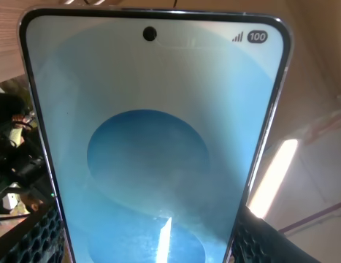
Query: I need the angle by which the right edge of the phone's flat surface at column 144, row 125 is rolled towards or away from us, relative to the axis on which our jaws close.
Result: Towards us by 2°.
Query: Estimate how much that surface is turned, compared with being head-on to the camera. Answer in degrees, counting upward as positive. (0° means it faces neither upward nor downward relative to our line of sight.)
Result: -25
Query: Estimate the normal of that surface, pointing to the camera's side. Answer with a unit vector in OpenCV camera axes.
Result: x=0.02, y=0.44, z=-0.90
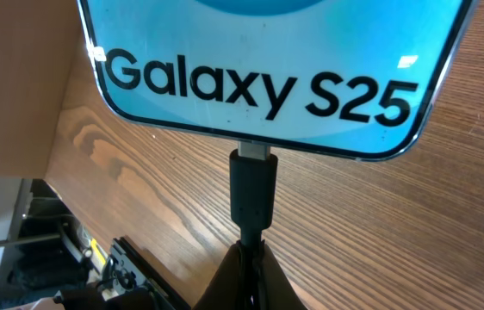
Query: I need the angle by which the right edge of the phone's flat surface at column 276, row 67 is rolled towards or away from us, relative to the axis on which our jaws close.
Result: Towards us by 12°.
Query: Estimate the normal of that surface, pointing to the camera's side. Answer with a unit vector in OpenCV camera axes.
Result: x=-0.23, y=0.43, z=-0.87
